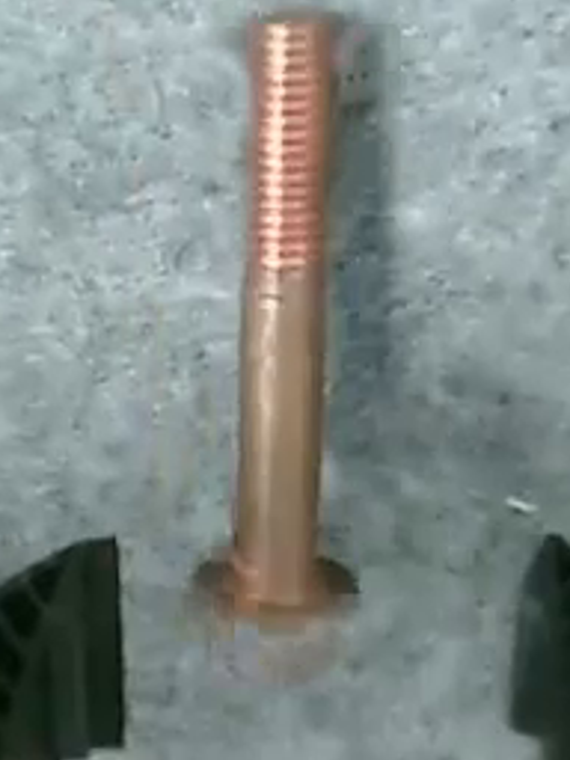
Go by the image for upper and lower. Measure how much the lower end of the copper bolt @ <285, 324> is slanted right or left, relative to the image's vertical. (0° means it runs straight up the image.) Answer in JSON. {"direction": "left", "degrees": 2}
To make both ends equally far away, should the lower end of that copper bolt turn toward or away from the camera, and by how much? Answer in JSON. {"turn": "toward", "degrees": 23}
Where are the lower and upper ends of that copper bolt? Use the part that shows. <273, 628> and <296, 15>
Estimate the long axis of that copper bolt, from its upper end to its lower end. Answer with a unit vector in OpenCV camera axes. (-0.04, 0.91, 0.40)
